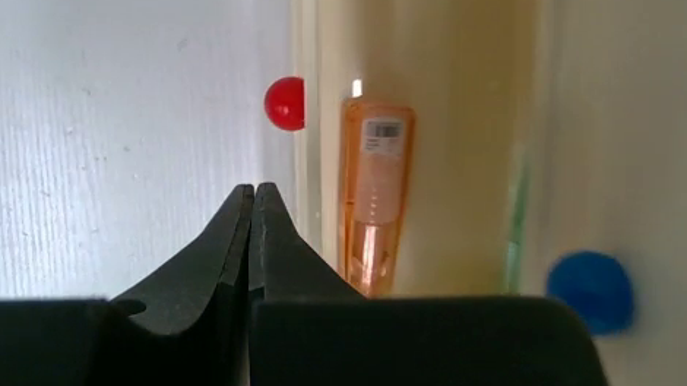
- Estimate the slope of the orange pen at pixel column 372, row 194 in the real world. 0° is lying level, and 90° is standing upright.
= 1°
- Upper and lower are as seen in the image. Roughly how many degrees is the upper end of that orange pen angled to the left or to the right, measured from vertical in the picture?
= 5° to the right
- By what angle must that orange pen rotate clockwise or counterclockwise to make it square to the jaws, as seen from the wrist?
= Turn it 5° counterclockwise
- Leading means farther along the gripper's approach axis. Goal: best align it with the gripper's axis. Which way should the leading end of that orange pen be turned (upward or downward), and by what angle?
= Turn it 49° downward
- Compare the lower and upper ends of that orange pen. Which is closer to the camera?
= The upper end
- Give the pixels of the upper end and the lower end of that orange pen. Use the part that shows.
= column 380, row 98 and column 364, row 294
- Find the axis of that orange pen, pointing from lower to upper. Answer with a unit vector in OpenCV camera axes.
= (0.08, -0.96, -0.26)
